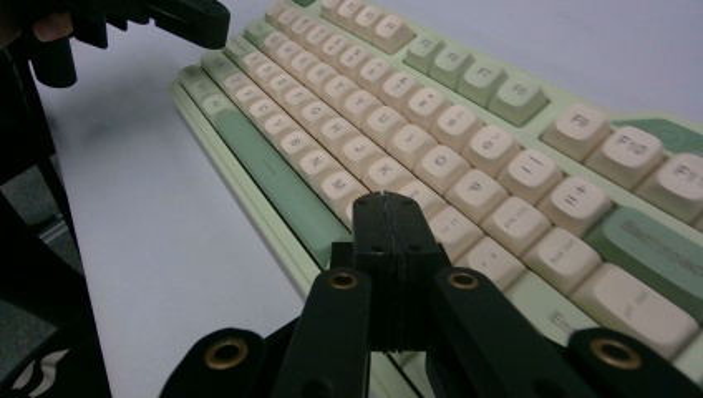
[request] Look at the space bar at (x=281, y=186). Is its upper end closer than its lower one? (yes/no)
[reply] No
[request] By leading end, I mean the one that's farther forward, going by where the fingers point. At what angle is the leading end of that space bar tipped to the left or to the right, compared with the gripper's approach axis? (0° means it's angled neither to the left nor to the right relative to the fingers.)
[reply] To the left by 38°
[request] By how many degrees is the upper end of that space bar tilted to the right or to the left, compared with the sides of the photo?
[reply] To the left by 39°
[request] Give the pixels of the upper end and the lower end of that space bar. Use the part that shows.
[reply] (x=221, y=111) and (x=338, y=255)
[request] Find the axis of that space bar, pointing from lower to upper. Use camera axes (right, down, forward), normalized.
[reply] (-0.57, -0.59, 0.56)
